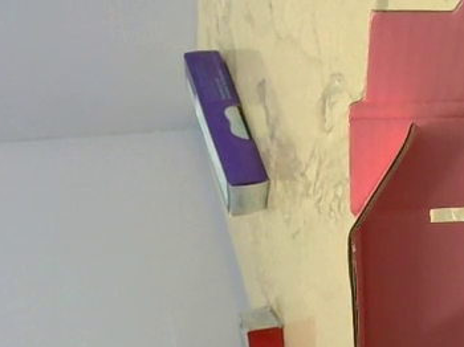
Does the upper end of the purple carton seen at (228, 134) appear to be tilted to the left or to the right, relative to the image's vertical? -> To the left.
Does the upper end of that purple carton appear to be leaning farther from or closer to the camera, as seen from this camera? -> Farther from the camera.
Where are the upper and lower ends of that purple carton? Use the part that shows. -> (200, 50) and (252, 210)
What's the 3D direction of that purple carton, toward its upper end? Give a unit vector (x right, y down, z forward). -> x=-0.22, y=-0.75, z=0.62
